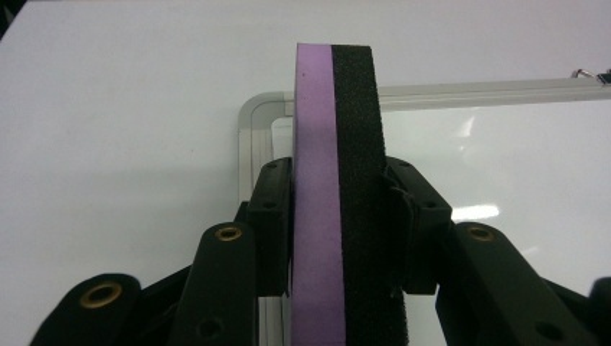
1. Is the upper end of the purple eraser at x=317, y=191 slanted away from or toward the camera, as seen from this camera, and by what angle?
31 degrees away from the camera
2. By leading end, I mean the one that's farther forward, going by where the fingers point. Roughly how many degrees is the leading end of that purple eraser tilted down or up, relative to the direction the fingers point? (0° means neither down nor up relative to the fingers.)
44 degrees up
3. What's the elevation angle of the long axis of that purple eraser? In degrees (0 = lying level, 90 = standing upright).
2 degrees
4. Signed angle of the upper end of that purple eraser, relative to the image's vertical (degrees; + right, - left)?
-1
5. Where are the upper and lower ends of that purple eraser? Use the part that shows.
x=314, y=44 and x=319, y=345
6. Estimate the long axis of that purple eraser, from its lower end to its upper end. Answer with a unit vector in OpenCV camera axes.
(0.00, -0.88, 0.47)
